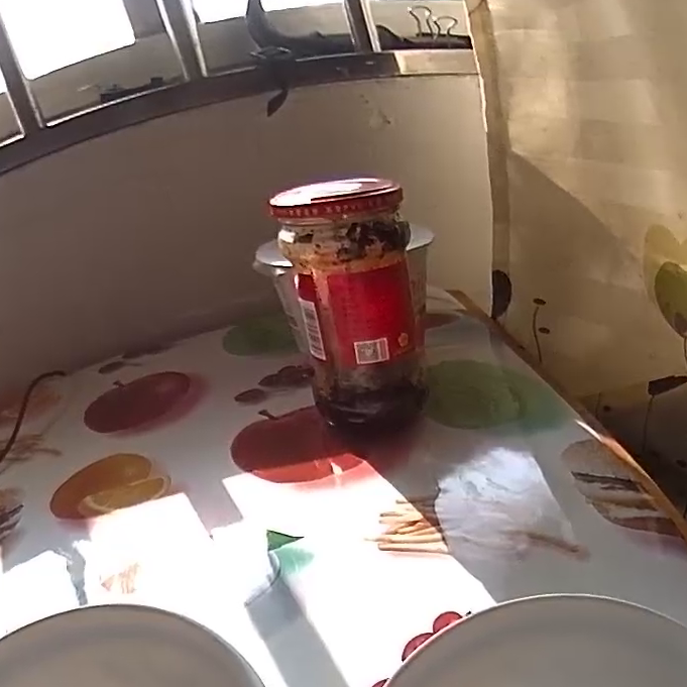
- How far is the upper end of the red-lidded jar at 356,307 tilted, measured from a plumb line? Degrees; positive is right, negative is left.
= -1
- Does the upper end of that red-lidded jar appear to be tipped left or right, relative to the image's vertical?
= left
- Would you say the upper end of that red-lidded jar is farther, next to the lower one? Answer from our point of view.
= no
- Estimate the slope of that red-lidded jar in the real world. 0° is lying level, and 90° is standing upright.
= 88 deg
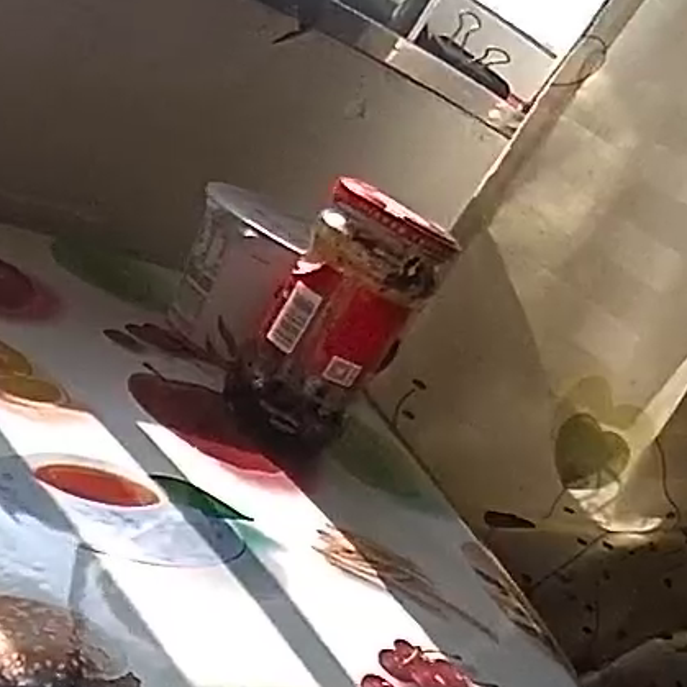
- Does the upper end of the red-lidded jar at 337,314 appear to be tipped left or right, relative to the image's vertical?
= right
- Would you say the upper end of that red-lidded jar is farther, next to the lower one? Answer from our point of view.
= no
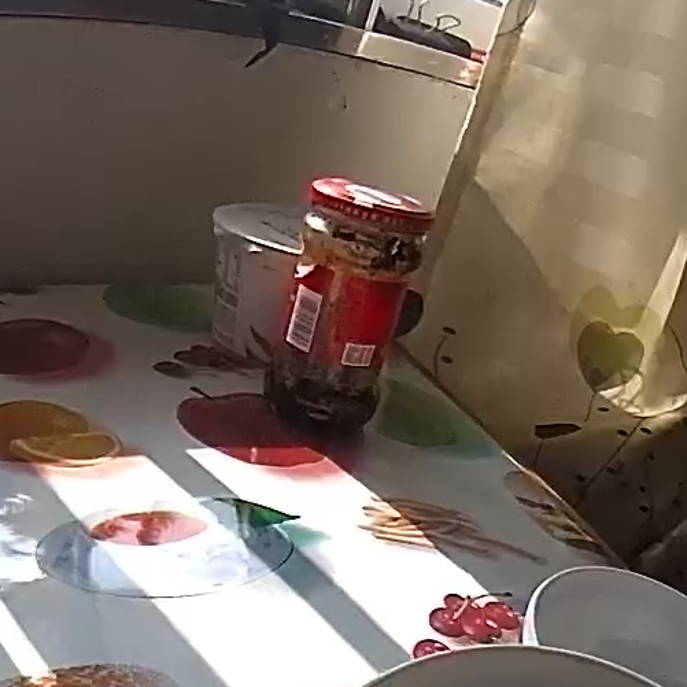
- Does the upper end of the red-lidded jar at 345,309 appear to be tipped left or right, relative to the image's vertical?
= right
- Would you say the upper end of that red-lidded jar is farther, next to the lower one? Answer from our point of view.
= no
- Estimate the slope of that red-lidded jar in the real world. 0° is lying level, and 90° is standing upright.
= 89 deg
